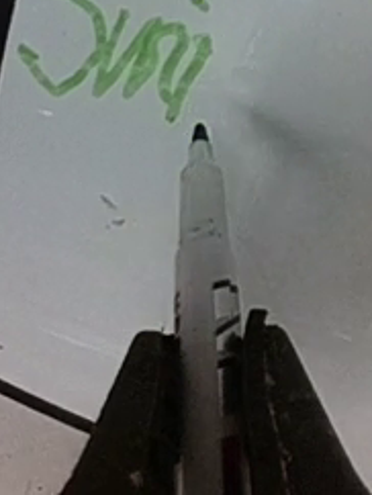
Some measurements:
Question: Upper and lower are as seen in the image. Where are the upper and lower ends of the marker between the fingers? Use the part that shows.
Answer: column 203, row 125 and column 211, row 494

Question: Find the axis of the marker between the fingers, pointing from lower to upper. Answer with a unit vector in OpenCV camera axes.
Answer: (0.01, -0.64, 0.77)

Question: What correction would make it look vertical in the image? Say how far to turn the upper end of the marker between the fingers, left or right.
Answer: turn it 1 degree right

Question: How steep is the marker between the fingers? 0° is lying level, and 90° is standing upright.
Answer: 26 degrees

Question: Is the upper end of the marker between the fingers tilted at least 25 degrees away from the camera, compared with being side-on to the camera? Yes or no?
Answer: yes

